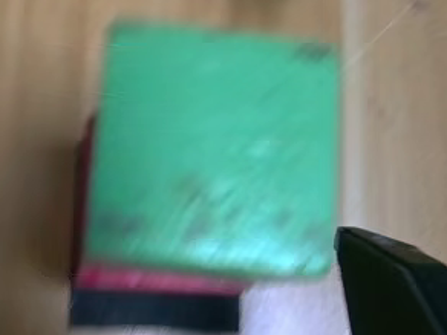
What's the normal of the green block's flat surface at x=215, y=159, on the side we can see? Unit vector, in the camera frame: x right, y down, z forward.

[0.21, -0.24, -0.95]

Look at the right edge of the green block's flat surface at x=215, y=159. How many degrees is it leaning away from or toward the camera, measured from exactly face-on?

12 degrees away from the camera.

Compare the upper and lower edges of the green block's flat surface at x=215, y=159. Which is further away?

The upper edge.

